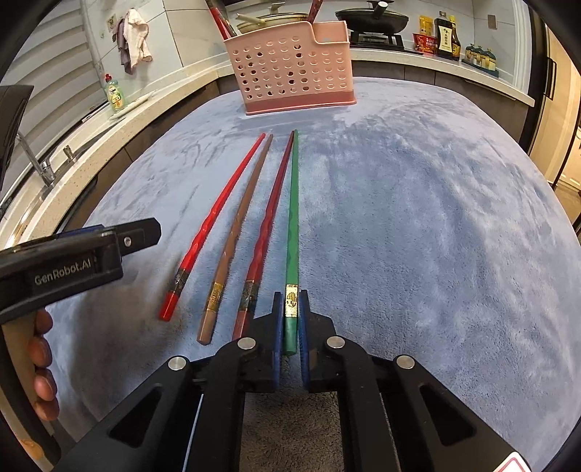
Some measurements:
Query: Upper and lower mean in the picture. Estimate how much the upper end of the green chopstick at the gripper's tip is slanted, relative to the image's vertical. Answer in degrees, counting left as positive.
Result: -1
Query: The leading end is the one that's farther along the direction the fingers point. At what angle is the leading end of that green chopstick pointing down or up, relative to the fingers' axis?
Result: up by 36 degrees
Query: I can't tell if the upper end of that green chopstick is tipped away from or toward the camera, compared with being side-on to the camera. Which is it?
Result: away
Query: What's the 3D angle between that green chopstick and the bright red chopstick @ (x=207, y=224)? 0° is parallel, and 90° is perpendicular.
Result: 12 degrees
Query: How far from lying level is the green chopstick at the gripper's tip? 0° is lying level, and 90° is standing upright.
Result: 2 degrees
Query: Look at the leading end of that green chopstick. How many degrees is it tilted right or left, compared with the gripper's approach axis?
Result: right by 1 degree
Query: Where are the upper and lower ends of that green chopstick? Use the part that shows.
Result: (x=295, y=129) and (x=290, y=355)
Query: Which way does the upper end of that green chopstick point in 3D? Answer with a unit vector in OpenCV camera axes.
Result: (0.02, -0.76, 0.65)
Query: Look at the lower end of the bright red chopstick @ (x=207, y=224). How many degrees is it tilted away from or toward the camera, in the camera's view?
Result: toward by 39 degrees
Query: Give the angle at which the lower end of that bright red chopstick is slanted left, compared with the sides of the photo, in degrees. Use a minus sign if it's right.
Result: 28
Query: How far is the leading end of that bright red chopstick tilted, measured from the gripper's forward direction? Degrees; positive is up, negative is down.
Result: 40
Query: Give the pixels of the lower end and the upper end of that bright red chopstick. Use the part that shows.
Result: (x=163, y=320) and (x=264, y=133)
